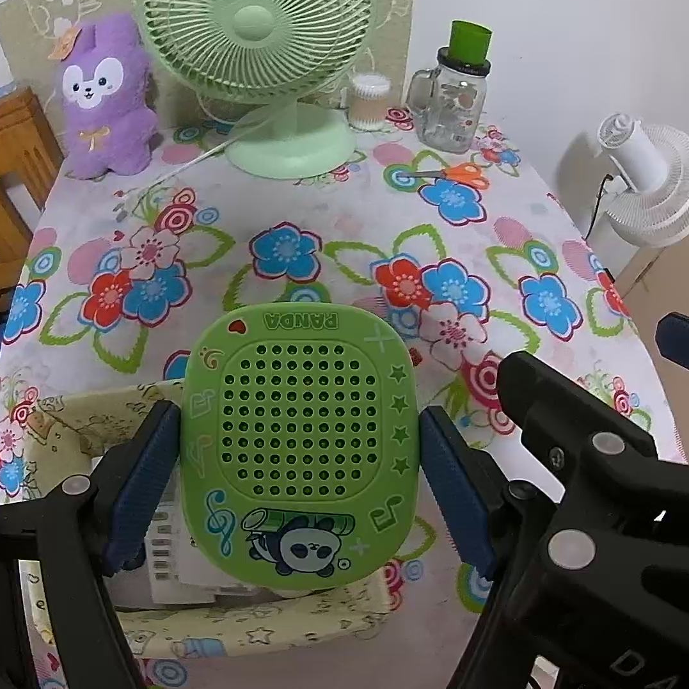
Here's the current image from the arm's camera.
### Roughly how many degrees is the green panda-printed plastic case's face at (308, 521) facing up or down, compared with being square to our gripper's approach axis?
35° up.

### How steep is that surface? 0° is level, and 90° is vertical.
14°.

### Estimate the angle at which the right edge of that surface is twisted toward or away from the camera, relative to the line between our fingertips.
1° toward.

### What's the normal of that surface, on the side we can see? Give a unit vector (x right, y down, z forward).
[0.11, -0.25, -0.96]

